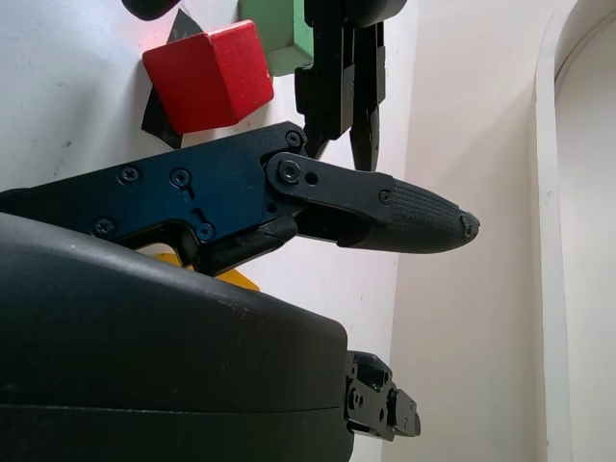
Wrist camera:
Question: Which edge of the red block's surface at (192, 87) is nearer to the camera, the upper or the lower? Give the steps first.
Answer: Normal (right, down, forward): (-0.37, 0.57, -0.73)
Result: the upper edge

